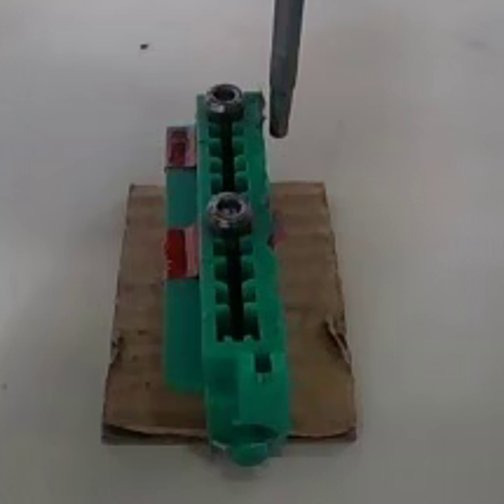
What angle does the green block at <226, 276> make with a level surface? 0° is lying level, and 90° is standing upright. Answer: 4 degrees
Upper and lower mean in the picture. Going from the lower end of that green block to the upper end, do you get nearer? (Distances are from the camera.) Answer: no
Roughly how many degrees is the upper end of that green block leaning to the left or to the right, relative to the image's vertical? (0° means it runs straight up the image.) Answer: left by 6 degrees
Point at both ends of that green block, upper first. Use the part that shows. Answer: <207, 88> and <245, 465>
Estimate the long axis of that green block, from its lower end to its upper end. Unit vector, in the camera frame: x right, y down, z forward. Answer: x=-0.10, y=-0.77, z=0.64
